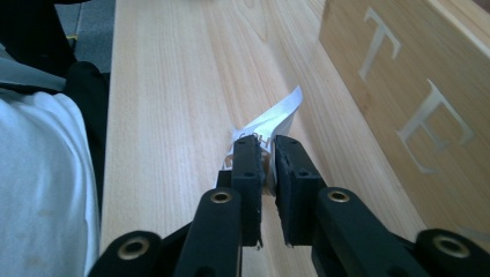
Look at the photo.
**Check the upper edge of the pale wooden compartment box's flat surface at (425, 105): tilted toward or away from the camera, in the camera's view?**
toward the camera

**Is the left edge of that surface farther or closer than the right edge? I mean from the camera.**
farther

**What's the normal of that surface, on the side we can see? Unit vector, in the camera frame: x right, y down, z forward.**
(-0.98, 0.22, -0.03)

